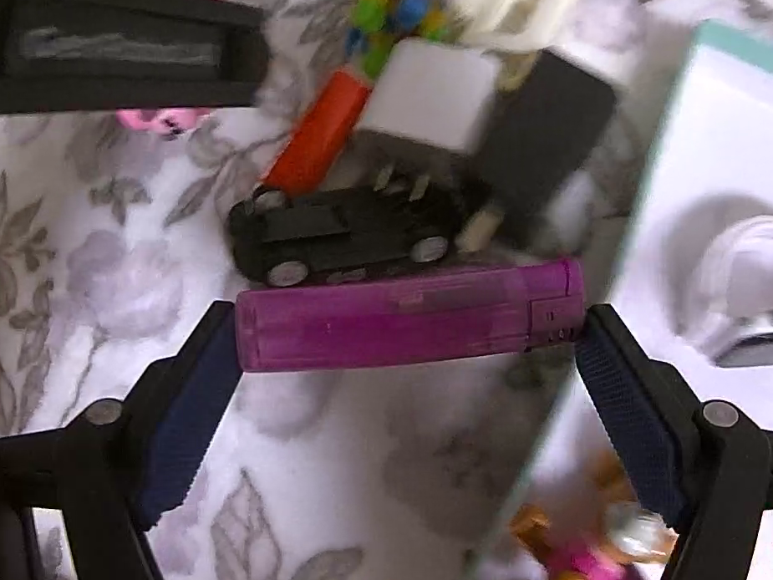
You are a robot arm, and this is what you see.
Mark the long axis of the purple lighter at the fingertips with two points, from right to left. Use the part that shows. column 585, row 297 and column 236, row 333
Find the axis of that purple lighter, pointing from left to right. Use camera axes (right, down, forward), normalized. [0.99, -0.10, -0.04]
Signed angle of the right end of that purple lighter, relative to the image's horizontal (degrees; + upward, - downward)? 6
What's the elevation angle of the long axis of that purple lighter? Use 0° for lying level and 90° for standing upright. 5 deg.
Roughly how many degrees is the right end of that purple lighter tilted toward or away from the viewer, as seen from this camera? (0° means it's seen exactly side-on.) 0 deg.
